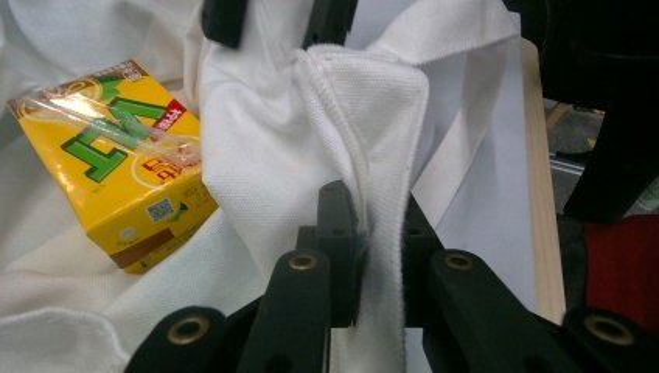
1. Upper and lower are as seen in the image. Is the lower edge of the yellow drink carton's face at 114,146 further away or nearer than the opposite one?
Nearer
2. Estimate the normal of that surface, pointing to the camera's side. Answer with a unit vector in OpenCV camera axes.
x=0.06, y=-0.65, z=-0.76
